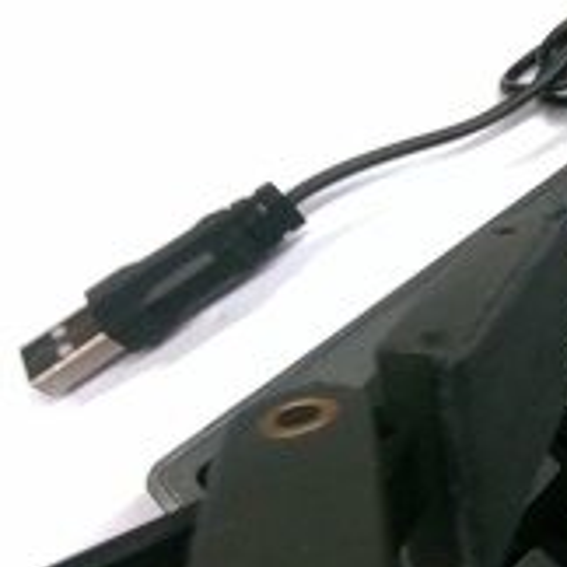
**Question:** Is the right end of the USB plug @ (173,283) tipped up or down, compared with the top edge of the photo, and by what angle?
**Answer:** 34 degrees up.

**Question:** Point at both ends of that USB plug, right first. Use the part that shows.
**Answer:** (292,203) and (29,379)

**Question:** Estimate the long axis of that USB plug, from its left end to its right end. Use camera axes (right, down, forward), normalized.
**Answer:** (0.77, -0.64, 0.01)

